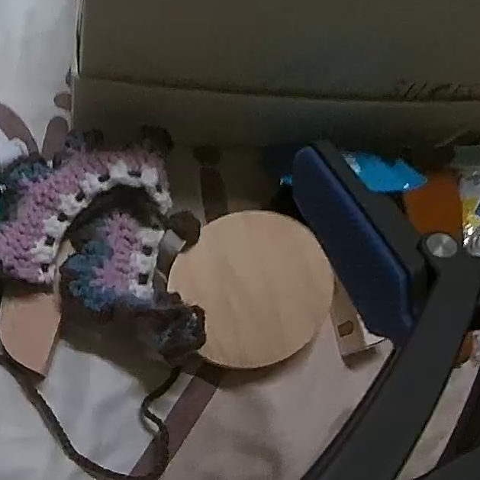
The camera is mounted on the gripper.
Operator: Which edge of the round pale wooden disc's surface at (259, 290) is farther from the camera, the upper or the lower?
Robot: upper
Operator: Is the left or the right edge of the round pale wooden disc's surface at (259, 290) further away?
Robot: right
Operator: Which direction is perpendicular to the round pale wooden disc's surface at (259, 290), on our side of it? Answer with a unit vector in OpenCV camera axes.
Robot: (0.16, -0.28, -0.95)
